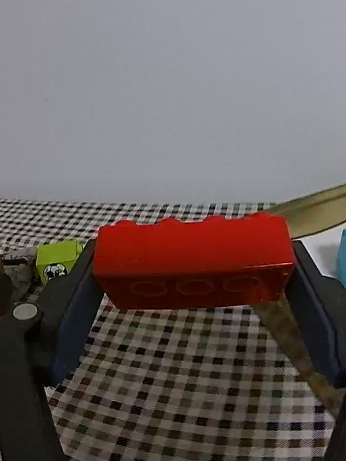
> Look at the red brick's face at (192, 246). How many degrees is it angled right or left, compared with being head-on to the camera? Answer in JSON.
{"direction": "left", "degrees": 3}
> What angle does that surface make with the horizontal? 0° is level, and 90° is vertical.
27°
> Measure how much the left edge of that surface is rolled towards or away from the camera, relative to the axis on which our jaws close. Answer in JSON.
{"direction": "away", "degrees": 3}
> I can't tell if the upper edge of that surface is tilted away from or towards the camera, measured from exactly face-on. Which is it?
away
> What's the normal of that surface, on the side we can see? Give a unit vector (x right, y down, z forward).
(-0.09, -0.48, -0.87)
